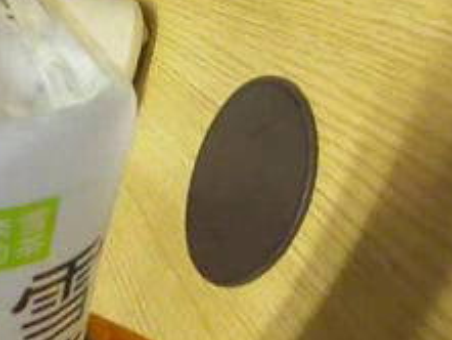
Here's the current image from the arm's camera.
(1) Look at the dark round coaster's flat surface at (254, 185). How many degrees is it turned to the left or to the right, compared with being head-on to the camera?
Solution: left by 55°
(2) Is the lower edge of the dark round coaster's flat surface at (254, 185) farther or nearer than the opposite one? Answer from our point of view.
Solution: nearer
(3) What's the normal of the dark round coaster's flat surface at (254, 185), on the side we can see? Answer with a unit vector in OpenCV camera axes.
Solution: [-0.84, -0.13, -0.53]
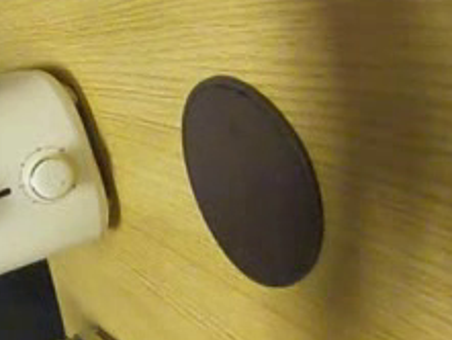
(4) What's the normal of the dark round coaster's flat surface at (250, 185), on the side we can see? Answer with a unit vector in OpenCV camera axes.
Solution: [-0.74, 0.40, -0.54]
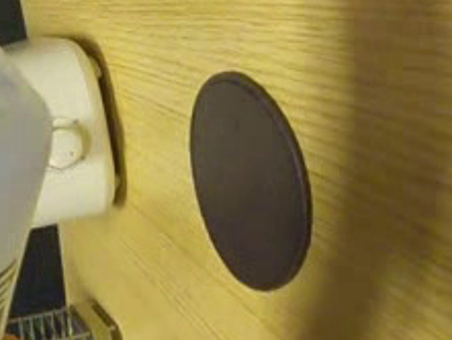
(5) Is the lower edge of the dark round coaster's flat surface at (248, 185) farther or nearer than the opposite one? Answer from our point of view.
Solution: farther
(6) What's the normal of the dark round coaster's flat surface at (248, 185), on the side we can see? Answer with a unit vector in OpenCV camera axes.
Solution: [-0.82, 0.29, -0.49]
